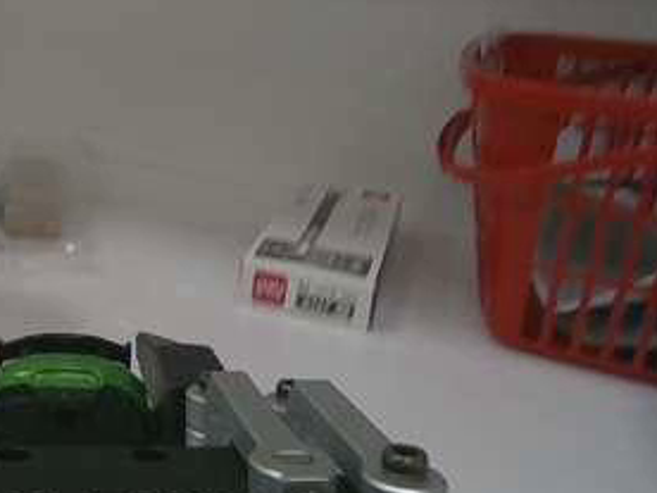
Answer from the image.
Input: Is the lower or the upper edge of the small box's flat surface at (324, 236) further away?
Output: Upper
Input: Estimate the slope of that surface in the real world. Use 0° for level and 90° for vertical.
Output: 0°
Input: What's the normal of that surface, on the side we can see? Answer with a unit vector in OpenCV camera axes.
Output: x=0.13, y=-0.93, z=-0.34
